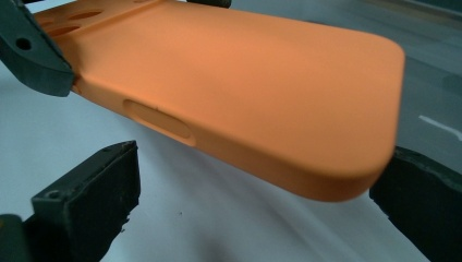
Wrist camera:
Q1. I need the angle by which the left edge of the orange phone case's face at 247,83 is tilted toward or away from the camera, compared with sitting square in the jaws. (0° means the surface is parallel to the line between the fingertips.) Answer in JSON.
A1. {"direction": "away", "degrees": 2}

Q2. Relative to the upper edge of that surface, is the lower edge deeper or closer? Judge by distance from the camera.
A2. closer

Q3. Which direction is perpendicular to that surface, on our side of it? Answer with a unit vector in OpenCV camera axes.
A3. (-0.02, -0.71, -0.71)

